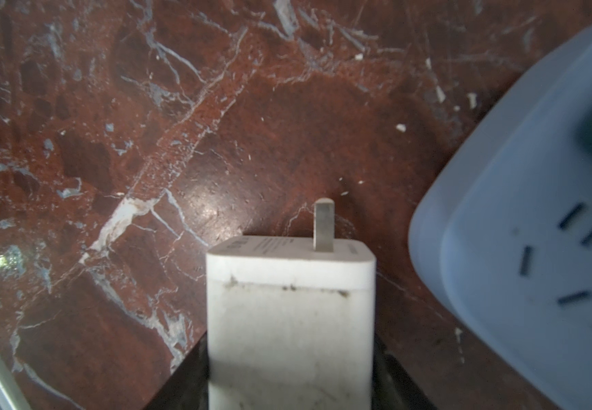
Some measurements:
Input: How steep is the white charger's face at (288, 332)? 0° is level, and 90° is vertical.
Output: 2°.
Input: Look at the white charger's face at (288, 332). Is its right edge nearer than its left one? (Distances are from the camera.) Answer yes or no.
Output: Yes.
